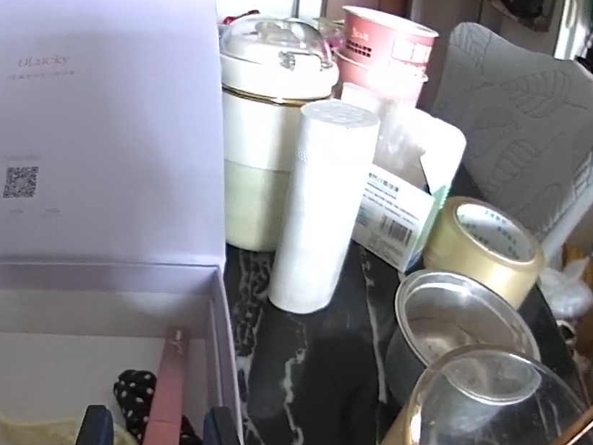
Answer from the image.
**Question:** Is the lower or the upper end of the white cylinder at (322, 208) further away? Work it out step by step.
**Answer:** Ends: upper (343, 102); lower (295, 313)
Axis, lower to upper (right, down, forward): (0.18, -0.82, -0.54)
Result: lower

